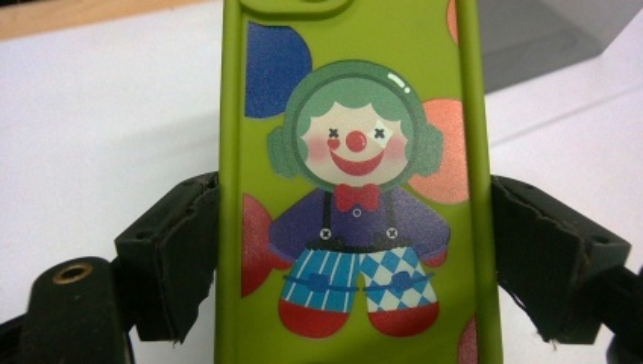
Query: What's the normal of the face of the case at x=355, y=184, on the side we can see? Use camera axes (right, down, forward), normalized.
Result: x=0.00, y=-0.12, z=-0.99
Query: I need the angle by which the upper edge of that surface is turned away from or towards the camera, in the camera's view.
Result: 7 degrees away from the camera
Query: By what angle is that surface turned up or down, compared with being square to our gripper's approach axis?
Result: 25 degrees up
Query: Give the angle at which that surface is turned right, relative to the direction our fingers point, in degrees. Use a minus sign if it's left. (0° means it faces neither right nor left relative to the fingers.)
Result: 0
